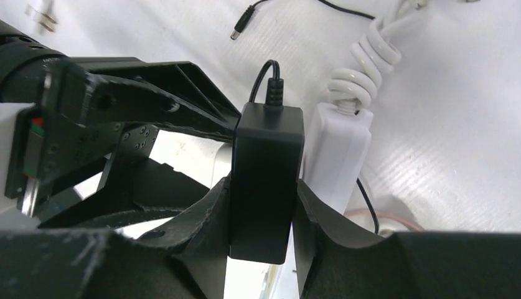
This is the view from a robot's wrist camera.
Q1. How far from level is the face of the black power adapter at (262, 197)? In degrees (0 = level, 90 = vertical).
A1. 18 degrees

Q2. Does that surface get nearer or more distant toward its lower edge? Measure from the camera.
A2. more distant

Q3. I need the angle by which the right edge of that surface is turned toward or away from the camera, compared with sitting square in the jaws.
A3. 3 degrees toward the camera

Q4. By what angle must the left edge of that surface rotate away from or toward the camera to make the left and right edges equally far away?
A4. turn it 4 degrees toward the camera

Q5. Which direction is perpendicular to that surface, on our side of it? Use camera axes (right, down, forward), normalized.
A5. x=-0.07, y=0.32, z=-0.94

